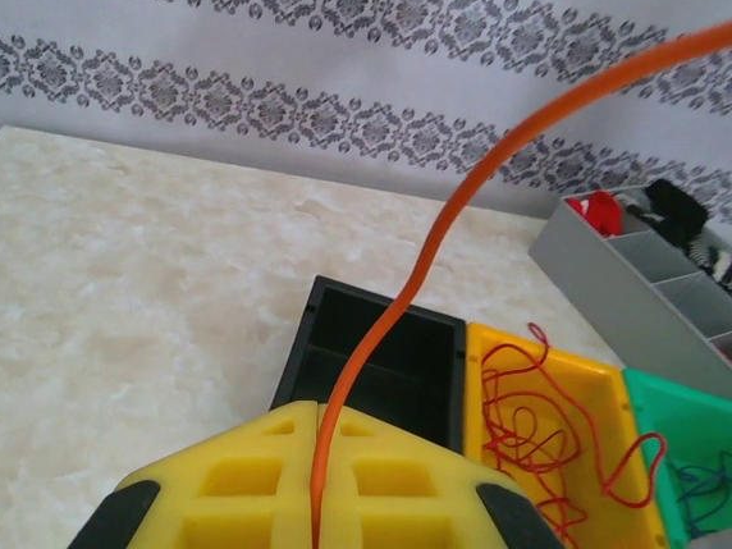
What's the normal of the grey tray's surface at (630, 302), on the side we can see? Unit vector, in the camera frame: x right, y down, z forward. (-0.88, 0.18, -0.43)
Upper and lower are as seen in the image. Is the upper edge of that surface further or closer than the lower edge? Closer.
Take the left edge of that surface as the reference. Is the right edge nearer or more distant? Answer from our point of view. Nearer.
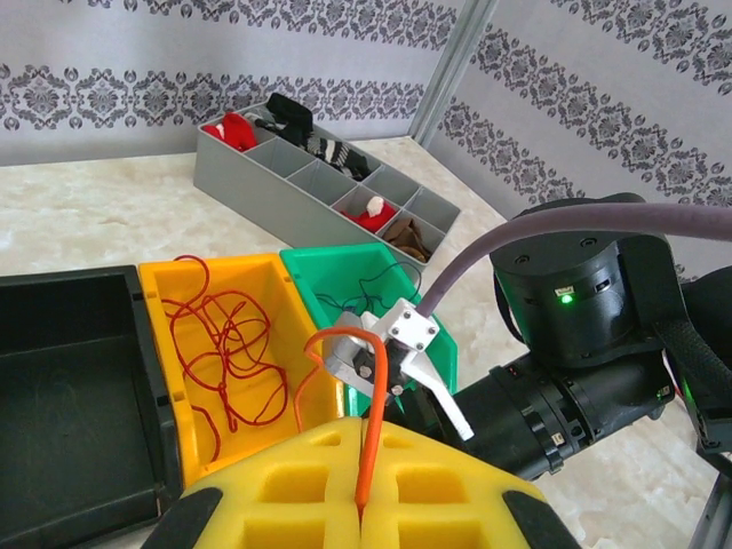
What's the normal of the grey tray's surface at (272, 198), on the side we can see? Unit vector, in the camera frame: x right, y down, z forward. (-0.43, 0.51, -0.74)
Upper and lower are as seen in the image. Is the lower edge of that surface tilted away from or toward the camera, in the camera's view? Away from the camera.
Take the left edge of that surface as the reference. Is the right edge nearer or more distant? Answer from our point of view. Nearer.
